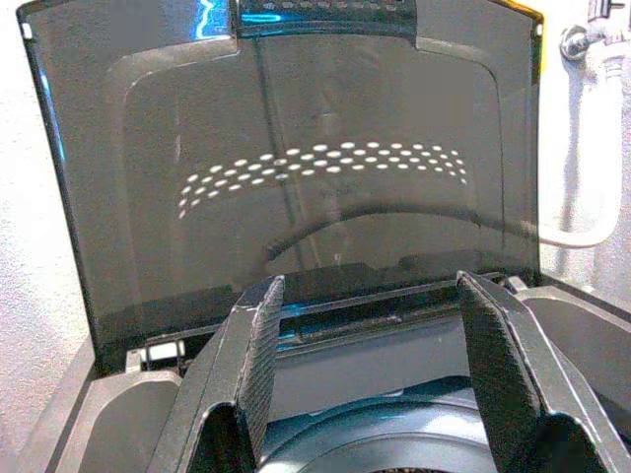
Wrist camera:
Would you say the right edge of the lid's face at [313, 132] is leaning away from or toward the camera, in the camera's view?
away from the camera
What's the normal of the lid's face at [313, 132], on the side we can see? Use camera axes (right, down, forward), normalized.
[0.28, 0.26, -0.92]
